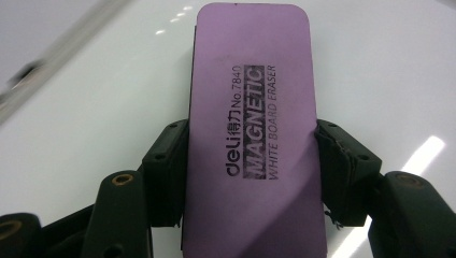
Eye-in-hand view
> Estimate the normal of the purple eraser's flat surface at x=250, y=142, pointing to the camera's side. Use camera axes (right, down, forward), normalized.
(0.02, -0.23, -0.97)
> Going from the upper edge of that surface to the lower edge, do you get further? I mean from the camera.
No.
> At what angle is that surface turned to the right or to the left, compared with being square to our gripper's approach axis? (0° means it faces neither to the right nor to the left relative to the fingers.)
Right by 1°.
